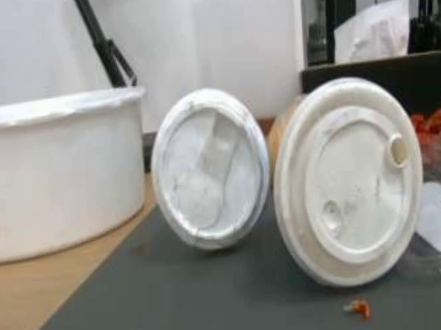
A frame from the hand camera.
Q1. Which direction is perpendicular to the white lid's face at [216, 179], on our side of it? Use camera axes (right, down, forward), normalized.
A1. [-0.05, 0.11, -0.99]

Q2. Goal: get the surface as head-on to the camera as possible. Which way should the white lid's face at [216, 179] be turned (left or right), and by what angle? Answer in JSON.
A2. {"turn": "right", "degrees": 3}

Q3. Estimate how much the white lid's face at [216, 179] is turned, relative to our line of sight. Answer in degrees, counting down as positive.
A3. 8

